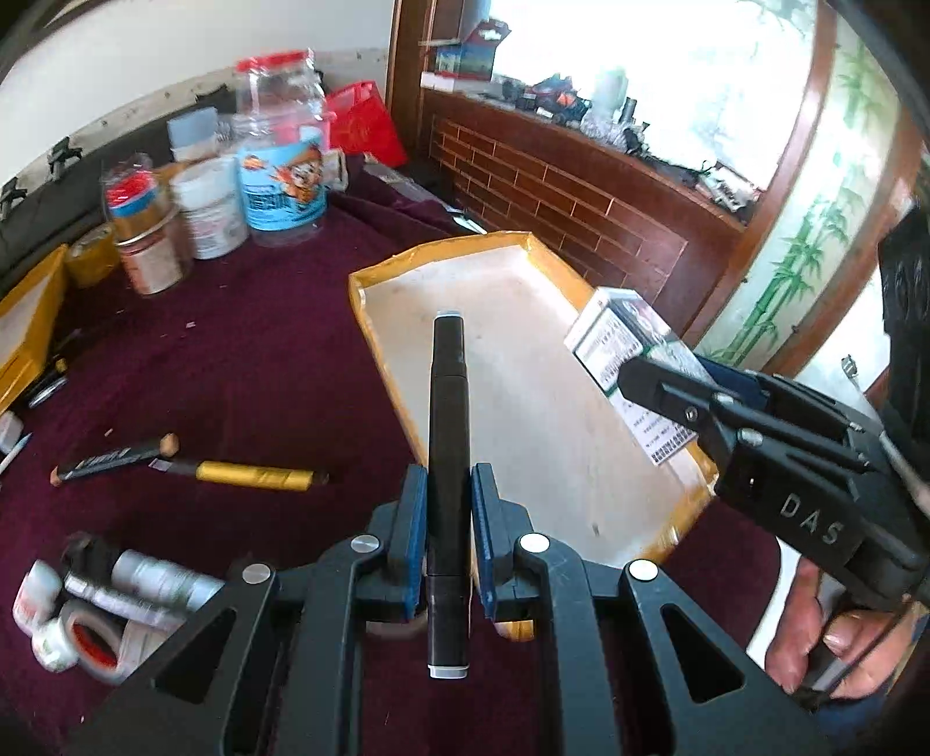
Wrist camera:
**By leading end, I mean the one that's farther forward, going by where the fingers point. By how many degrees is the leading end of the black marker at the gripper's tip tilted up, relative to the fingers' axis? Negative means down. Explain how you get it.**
Ends: upper (447, 312); lower (450, 680)
Axis, lower to upper (right, down, forward): [-0.03, -0.82, 0.57]
Fingers: [-0.06, -0.25, 0.97]
Result: 40

